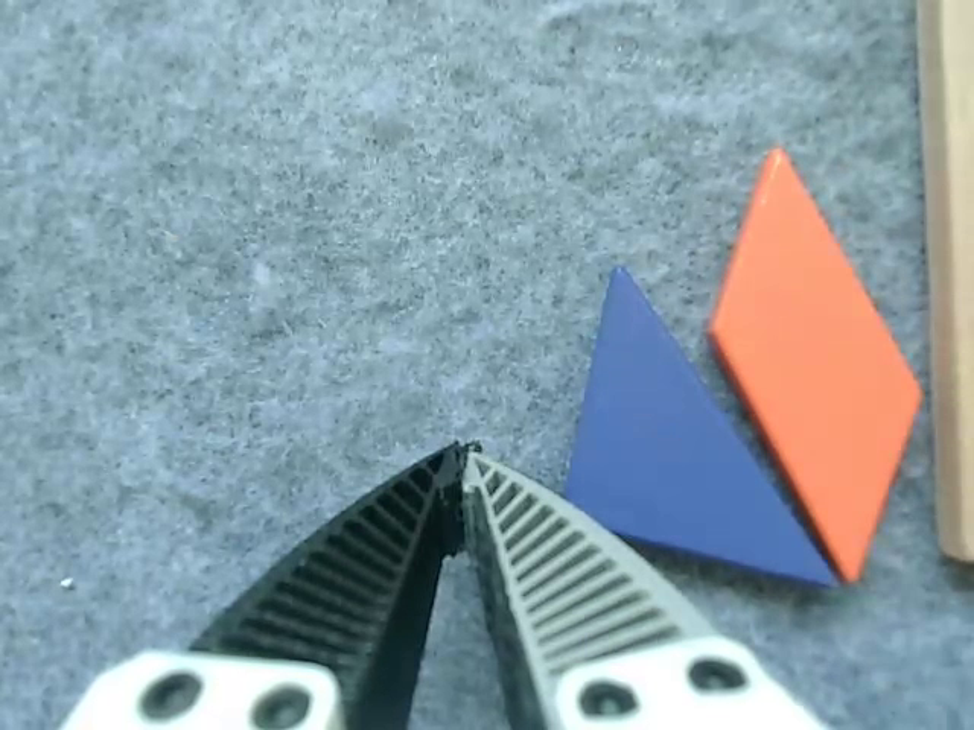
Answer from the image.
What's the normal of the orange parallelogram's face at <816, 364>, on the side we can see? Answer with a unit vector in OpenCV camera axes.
(-0.15, -0.06, -0.99)

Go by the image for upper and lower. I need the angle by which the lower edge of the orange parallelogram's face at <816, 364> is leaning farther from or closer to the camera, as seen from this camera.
closer by 3°

